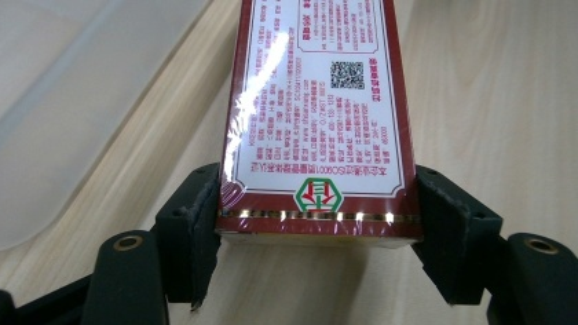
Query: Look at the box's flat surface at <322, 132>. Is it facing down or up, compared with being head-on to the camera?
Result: up
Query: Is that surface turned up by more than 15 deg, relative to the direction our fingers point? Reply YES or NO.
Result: YES
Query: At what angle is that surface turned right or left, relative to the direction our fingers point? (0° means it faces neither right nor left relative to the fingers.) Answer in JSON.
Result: {"direction": "left", "degrees": 1}
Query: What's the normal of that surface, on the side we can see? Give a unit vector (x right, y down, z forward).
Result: [-0.01, -0.35, -0.94]
